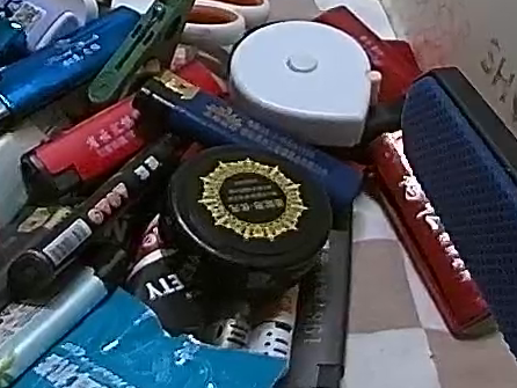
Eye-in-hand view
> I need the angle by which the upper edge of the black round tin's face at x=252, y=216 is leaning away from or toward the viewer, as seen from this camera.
away from the viewer by 37 deg
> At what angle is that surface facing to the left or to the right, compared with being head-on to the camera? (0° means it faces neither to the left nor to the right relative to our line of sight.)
to the right by 17 deg
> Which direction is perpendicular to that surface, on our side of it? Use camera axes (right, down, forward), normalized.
(0.24, -0.61, -0.75)
